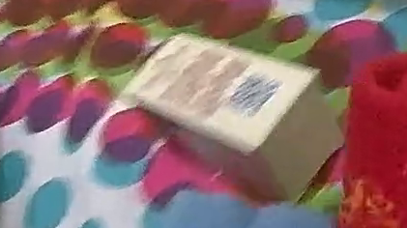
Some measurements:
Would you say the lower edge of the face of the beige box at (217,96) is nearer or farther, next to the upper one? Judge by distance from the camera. nearer
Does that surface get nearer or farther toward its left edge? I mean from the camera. farther
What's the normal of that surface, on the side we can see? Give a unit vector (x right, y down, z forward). [-0.46, -0.61, -0.64]
